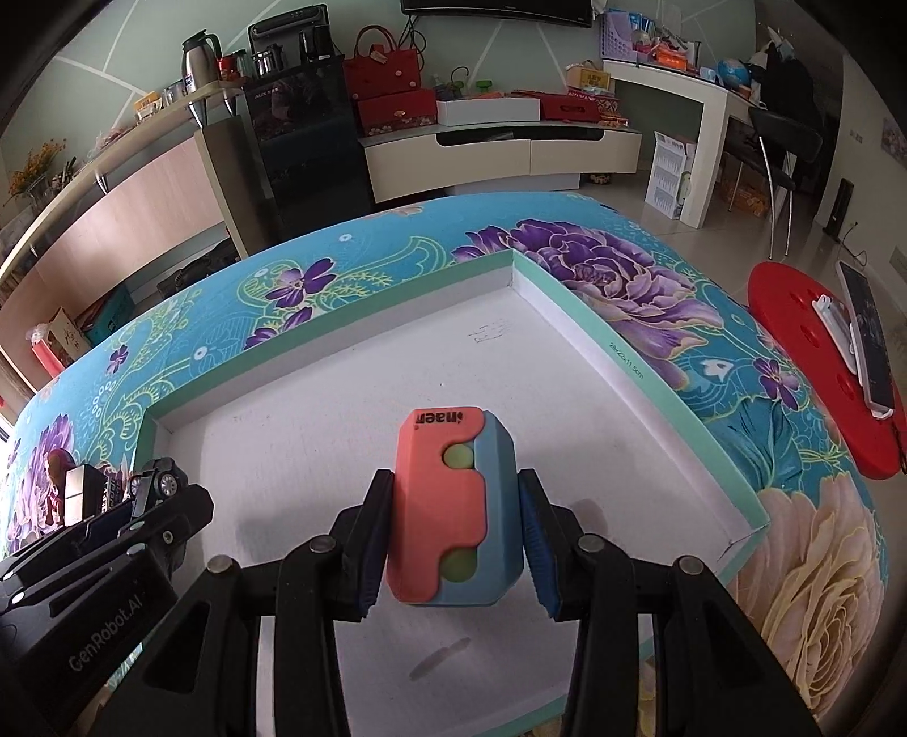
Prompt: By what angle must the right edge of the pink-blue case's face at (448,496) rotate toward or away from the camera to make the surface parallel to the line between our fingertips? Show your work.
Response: Normal (right, down, forward): (-0.02, -0.68, -0.74)
Line between the fingertips: (1.00, 0.00, 0.01)
Result: turn it 2° away from the camera

